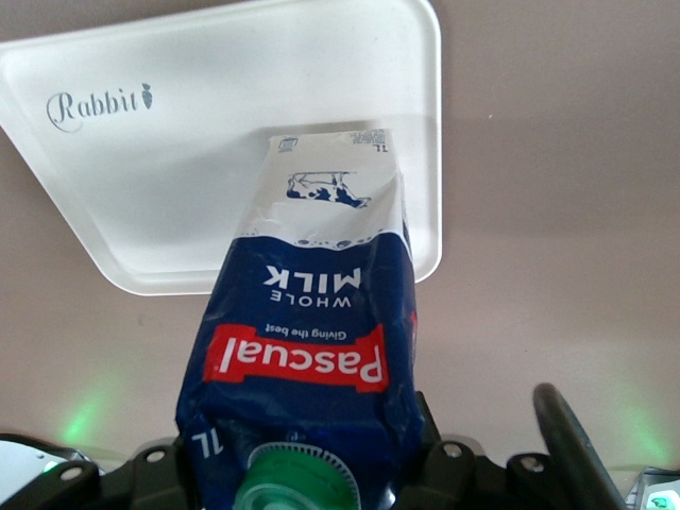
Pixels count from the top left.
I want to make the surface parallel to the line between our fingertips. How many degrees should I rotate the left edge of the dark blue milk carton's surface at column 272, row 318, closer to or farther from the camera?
Turn it 1 degree closer to the camera.
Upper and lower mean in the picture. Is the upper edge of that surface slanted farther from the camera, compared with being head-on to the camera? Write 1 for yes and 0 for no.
1
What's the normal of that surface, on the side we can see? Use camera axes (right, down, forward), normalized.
x=-0.02, y=-0.77, z=-0.64
